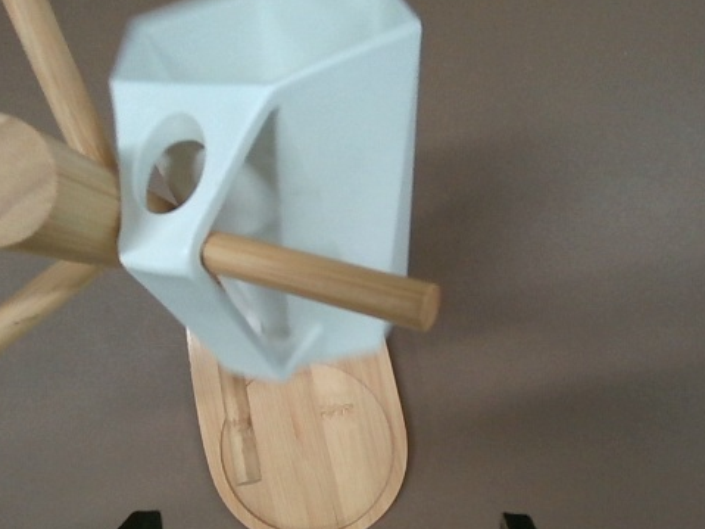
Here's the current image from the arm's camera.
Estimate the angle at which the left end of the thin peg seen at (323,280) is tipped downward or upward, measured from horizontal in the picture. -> 16 deg up
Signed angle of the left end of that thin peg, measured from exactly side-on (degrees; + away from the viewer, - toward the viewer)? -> 28
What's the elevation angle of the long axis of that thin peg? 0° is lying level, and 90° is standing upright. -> 21 deg
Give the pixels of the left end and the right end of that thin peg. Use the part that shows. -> (203,245) and (438,313)
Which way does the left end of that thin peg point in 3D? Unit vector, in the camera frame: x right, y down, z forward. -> (-0.88, -0.24, 0.42)
